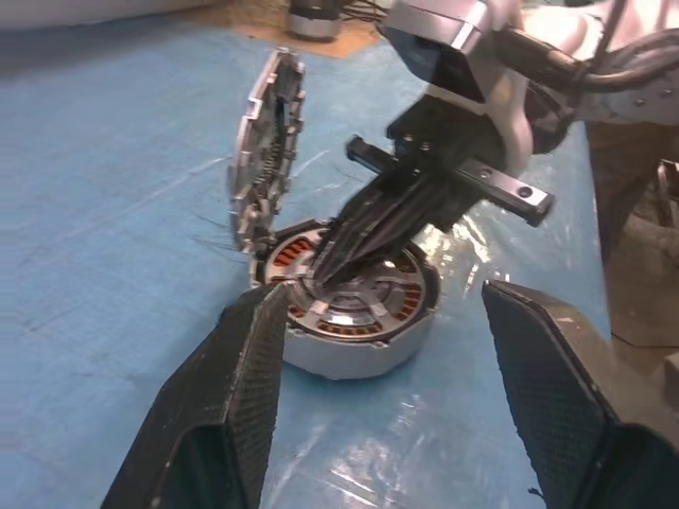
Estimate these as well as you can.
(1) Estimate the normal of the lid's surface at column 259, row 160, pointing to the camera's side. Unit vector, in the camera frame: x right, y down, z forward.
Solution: x=0.96, y=0.25, z=-0.09
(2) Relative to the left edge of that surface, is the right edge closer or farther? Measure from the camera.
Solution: Farther.
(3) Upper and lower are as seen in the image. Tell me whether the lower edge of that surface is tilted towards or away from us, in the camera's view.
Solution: Away from us.
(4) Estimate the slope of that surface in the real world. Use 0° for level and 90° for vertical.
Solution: 88 degrees.
